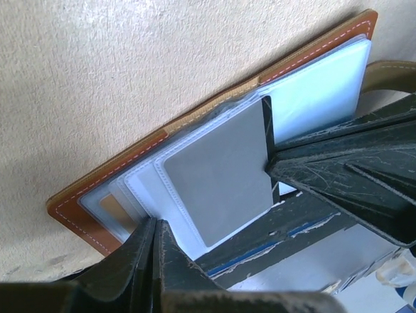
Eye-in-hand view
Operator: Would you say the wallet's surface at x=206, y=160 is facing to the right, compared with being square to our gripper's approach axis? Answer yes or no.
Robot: Yes.
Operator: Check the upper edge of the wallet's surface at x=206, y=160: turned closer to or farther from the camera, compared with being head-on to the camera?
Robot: Closer.
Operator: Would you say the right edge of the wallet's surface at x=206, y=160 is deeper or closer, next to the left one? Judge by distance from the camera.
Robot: Deeper.
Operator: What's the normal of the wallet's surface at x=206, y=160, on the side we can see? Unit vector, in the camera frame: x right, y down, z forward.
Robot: [0.46, 0.57, -0.68]
